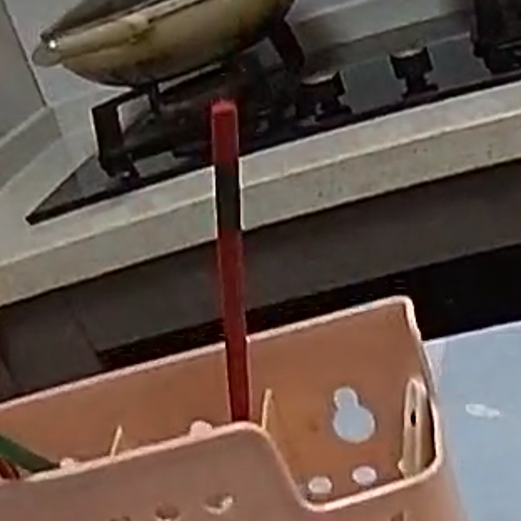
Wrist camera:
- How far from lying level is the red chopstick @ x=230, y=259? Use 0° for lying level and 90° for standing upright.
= 73°
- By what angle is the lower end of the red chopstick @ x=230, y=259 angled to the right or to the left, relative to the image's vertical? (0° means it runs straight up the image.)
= 3° right
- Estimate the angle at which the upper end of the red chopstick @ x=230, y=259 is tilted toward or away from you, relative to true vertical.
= 6° toward
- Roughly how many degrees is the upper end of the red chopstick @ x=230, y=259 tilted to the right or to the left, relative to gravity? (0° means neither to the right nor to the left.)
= 16° right
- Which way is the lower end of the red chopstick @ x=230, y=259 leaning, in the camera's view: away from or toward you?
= away
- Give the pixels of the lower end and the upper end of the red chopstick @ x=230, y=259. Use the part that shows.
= x=240, y=420 and x=223, y=99
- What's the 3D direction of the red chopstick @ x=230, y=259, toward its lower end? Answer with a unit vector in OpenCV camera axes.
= x=0.04, y=0.92, z=0.40
